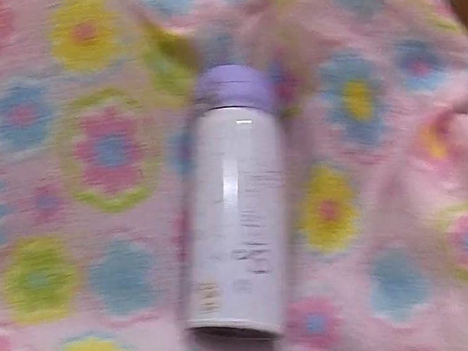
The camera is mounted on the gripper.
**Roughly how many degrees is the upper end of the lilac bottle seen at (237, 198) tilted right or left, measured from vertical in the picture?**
left by 2 degrees

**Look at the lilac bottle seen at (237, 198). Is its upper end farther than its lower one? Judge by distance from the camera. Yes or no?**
yes

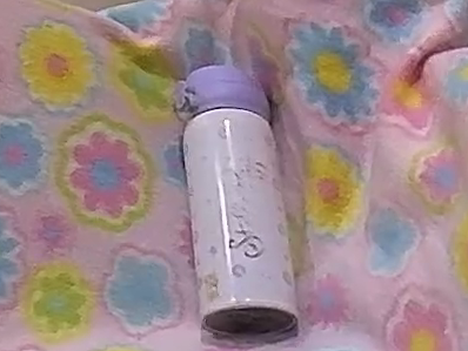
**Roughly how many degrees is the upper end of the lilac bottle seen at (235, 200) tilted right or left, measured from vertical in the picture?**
left by 9 degrees

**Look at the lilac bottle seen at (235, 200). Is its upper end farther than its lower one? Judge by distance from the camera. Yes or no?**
yes

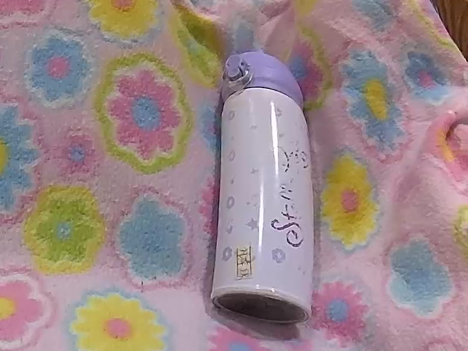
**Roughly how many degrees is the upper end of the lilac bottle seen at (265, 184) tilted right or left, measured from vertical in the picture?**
left by 1 degree

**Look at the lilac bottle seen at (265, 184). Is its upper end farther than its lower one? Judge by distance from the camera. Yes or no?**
yes

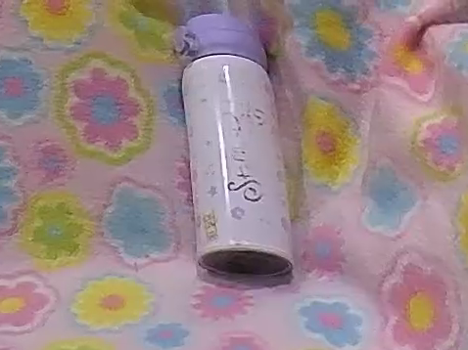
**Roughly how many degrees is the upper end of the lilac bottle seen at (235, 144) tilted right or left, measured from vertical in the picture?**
left by 7 degrees

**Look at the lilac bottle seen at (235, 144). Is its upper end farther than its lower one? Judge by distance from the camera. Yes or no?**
yes

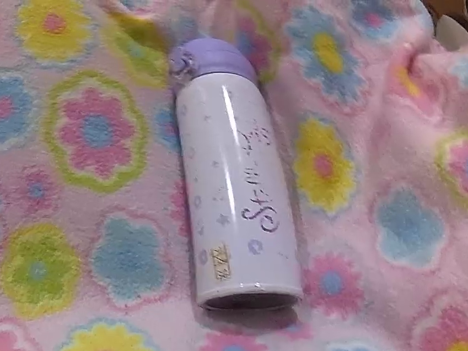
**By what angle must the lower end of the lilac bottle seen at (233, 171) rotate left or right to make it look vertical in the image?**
turn it left by 11 degrees

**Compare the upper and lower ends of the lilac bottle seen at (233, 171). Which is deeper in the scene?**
upper

